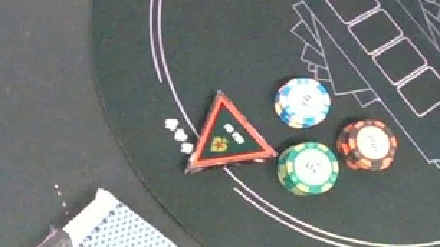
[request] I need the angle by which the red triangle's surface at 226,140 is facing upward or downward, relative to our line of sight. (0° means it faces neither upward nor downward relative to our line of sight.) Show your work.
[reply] Normal (right, down, forward): (0.11, -0.38, -0.92)
Result: 21 deg upward
